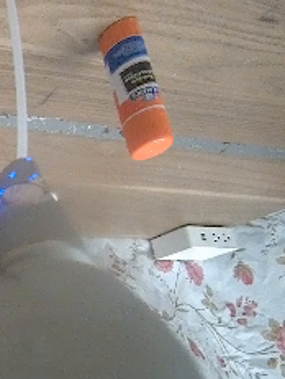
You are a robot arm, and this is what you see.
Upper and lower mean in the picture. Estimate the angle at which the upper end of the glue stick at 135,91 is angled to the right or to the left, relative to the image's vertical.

17° to the left

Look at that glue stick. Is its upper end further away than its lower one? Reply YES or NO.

YES

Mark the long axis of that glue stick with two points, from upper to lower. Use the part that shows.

114,23 and 155,155

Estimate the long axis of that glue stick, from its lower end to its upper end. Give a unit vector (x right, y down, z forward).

(-0.30, -0.89, 0.34)

